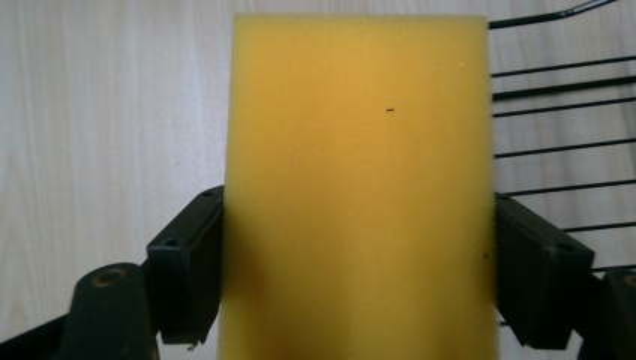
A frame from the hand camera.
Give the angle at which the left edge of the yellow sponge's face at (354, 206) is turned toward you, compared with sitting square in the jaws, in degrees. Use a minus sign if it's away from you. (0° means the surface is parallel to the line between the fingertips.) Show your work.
Normal (right, down, forward): x=-0.01, y=-0.07, z=-1.00
Line between the fingertips: x=1.00, y=0.01, z=0.01
Result: -1
